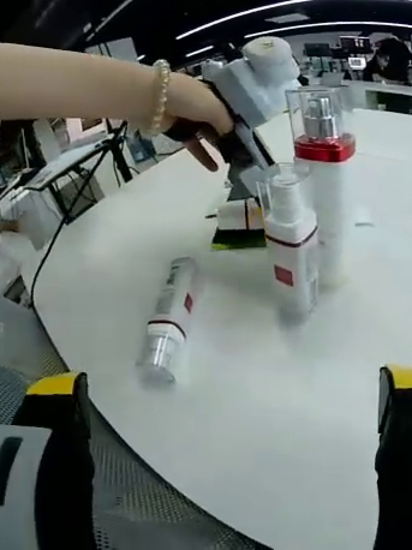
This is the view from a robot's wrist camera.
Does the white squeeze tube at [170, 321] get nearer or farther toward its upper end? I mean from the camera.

farther

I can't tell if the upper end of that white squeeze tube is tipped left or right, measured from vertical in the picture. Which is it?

right

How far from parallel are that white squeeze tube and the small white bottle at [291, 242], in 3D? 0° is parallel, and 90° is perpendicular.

82°

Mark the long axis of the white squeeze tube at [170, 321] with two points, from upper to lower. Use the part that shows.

[189, 258] and [153, 383]

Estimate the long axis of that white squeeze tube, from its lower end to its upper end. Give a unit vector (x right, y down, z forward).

(0.18, -0.74, 0.65)

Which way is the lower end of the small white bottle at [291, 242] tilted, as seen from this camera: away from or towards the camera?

away

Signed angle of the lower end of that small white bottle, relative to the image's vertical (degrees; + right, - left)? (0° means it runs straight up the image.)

3

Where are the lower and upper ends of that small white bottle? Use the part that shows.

[294, 320] and [284, 164]

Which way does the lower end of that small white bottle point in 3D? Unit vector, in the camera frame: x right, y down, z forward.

(0.24, 0.77, 0.60)

